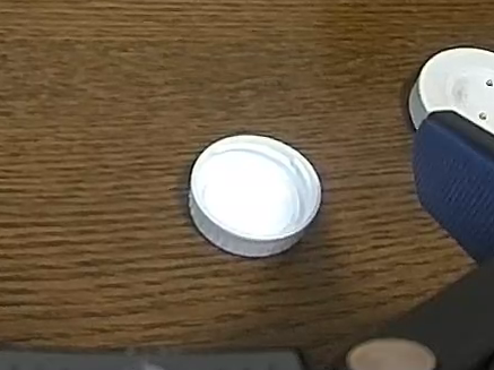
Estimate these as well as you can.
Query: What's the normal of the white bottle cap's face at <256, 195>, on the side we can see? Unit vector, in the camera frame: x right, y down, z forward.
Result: x=0.19, y=-0.56, z=-0.81
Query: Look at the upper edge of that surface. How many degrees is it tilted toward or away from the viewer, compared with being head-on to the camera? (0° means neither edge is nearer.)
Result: 34° away
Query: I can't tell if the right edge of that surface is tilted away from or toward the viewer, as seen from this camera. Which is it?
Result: away
